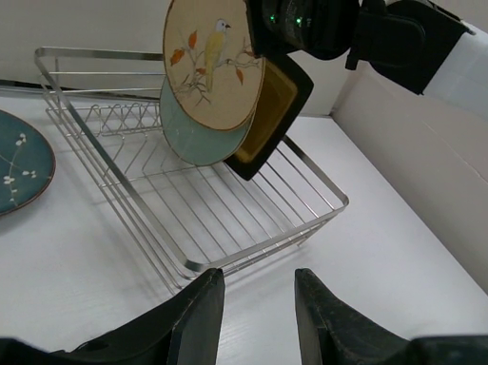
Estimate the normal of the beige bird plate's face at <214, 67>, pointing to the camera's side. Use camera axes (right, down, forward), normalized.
(-0.55, 0.20, -0.81)

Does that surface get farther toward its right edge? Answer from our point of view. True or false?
false

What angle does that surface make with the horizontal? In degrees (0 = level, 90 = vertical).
82 degrees

